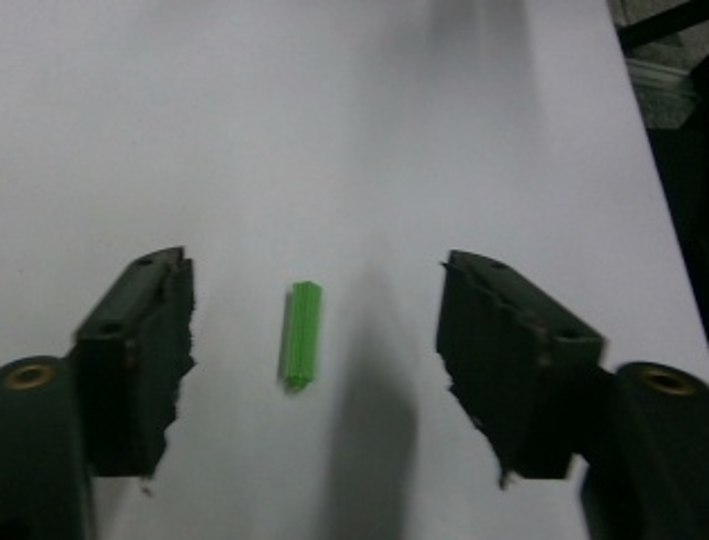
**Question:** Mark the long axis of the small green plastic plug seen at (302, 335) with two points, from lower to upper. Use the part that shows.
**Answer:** (297, 391) and (307, 281)

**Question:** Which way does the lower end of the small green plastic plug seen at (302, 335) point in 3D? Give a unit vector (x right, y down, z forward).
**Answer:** (-0.04, 0.91, -0.42)

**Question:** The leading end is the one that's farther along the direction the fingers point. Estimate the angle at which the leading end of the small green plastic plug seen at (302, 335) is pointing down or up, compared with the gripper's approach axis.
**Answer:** Up by 48 deg

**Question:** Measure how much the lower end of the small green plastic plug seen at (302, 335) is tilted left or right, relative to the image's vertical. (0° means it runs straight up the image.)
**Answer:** Left by 5 deg

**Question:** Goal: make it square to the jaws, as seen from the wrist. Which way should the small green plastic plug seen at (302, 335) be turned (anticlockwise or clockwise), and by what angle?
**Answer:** Turn it anticlockwise by 8 deg

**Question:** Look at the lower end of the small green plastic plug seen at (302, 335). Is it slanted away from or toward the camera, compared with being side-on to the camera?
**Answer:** Toward

